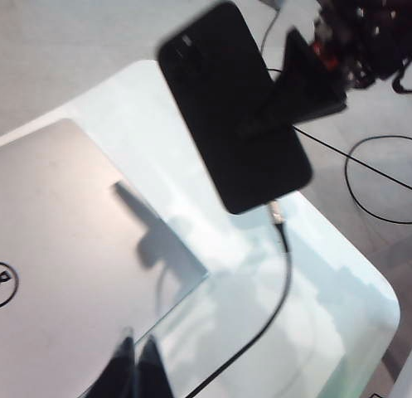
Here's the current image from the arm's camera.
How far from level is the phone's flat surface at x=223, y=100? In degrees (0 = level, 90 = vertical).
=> 53°
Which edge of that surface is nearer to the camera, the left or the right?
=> right
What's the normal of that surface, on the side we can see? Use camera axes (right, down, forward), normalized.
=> [-0.24, 0.10, -0.97]
